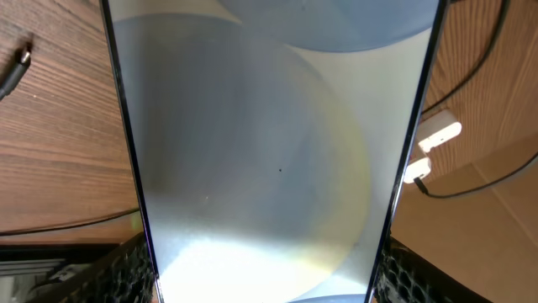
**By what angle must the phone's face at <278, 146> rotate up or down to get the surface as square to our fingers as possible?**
turn it down by 3 degrees

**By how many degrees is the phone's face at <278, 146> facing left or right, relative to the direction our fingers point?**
left by 3 degrees

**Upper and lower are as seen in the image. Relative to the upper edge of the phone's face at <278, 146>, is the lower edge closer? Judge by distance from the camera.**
no

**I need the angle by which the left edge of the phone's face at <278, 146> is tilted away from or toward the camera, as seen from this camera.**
away from the camera by 2 degrees

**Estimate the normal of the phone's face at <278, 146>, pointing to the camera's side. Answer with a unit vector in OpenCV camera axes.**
[-0.06, 0.39, -0.92]

